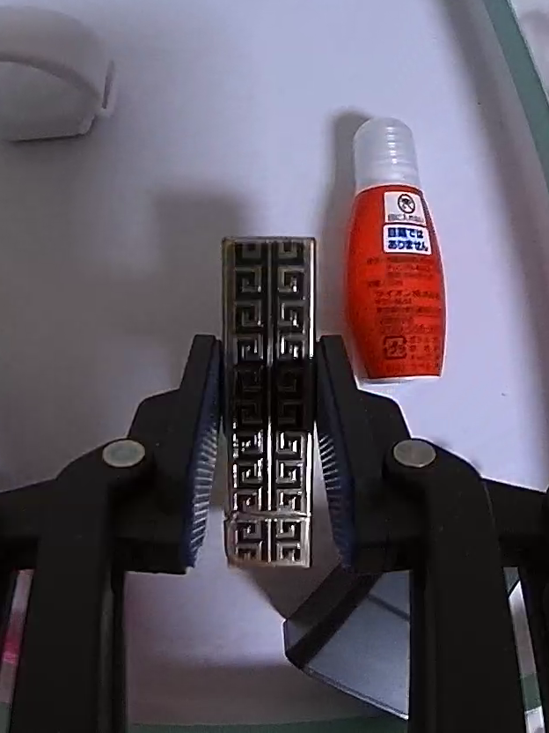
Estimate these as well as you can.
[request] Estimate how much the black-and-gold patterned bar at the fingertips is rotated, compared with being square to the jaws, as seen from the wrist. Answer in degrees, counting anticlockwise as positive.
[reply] 1
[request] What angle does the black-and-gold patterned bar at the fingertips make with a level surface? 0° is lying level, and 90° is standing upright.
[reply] 10°.
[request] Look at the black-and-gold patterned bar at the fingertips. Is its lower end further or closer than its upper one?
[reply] Further.
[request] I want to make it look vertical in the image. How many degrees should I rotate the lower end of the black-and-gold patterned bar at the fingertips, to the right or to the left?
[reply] Turn it 1° left.
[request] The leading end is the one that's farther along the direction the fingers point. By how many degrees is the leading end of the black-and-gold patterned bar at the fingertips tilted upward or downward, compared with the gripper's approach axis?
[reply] 65° up.
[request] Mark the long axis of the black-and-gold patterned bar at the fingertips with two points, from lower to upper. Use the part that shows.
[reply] x=272, y=568 and x=269, y=237
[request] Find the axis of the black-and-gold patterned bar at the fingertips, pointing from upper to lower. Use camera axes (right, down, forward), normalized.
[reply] (0.01, 0.99, 0.10)
